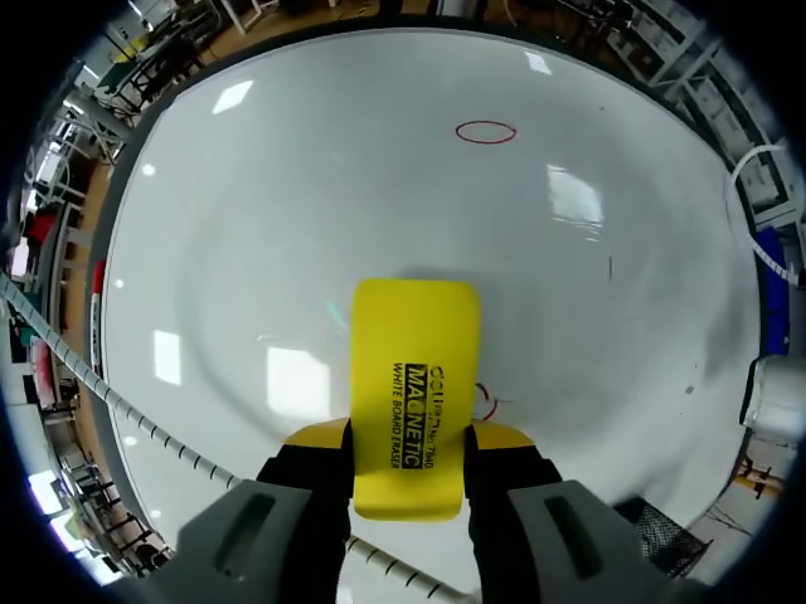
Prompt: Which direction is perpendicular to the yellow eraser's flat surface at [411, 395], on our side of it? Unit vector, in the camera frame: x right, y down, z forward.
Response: x=0.01, y=-0.11, z=-0.99

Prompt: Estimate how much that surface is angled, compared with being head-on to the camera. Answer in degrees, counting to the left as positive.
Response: -2

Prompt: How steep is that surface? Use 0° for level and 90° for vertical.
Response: 3°

